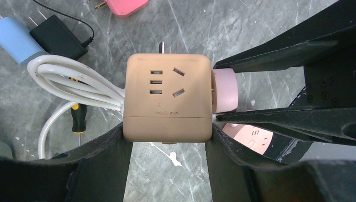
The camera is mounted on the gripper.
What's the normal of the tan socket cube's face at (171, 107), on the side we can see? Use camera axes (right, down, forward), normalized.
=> x=0.02, y=-0.14, z=-0.99
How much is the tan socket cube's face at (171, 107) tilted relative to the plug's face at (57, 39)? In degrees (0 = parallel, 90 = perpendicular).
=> 23 deg
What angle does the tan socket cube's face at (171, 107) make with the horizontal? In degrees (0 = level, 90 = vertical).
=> 24 deg
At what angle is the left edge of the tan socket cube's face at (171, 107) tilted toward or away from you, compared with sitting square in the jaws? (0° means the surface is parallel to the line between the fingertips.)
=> 1 deg toward
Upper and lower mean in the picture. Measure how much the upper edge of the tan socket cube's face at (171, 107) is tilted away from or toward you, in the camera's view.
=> 6 deg away
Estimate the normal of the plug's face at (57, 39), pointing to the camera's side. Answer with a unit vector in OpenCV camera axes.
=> x=0.30, y=0.15, z=-0.94
